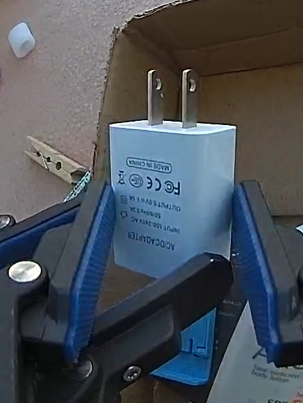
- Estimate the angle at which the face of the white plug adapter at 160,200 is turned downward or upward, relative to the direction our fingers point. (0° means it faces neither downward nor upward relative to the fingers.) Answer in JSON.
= {"direction": "up", "degrees": 15}
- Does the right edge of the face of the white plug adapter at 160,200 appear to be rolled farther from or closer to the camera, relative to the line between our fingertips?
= Closer
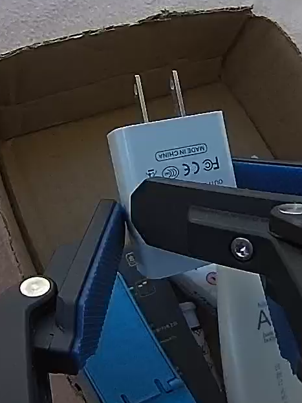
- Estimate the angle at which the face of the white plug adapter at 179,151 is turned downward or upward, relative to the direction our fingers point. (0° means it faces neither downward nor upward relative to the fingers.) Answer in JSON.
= {"direction": "up", "degrees": 28}
